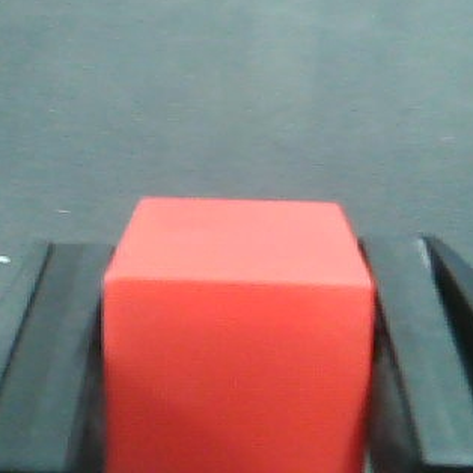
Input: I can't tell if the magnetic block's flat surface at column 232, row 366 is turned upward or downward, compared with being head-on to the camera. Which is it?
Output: Down
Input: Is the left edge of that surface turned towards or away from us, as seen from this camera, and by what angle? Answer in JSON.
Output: {"direction": "away", "degrees": 1}
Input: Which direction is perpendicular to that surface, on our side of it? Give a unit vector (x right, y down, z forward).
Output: x=-0.01, y=0.40, z=-0.92
